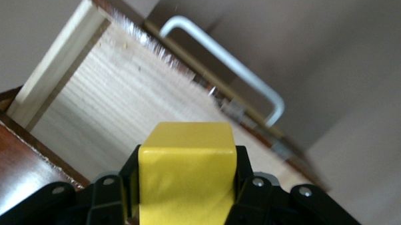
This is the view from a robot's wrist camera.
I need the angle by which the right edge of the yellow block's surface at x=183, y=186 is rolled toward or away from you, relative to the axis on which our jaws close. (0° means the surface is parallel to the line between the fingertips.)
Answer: 0°
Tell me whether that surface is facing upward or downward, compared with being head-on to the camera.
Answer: Down
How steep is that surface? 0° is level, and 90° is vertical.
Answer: 10°
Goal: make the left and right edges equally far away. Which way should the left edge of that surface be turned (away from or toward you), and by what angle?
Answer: Turn it 6° toward me
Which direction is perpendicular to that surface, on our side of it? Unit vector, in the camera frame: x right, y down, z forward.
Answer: (-0.03, 0.26, -0.96)
